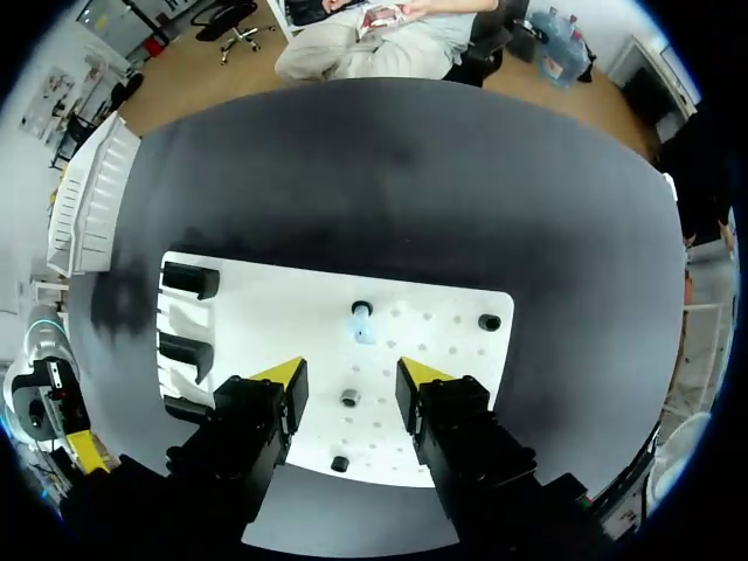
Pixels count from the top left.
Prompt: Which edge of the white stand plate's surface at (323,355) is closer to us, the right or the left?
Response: the right edge

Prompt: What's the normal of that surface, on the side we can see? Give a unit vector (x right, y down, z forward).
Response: x=-0.09, y=-0.06, z=-0.99

